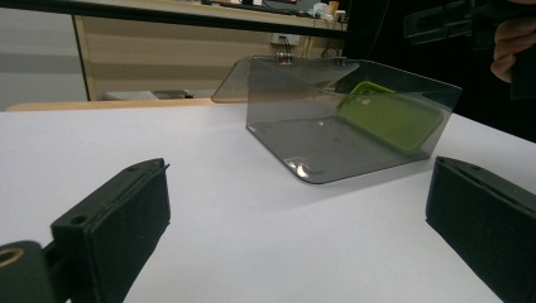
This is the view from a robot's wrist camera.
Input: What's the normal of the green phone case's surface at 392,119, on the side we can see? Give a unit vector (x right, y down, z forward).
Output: (0.47, 0.47, -0.75)
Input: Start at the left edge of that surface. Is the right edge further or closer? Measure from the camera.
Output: Further.
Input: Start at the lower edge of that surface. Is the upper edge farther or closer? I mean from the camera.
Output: Closer.
